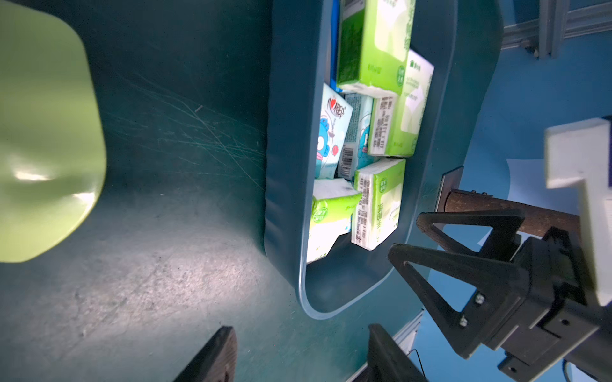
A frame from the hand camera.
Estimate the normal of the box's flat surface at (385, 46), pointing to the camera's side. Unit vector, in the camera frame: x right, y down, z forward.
[0.60, 0.26, -0.76]
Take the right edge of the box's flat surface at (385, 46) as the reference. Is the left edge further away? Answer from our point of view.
no
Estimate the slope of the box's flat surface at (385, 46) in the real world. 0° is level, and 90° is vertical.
5°
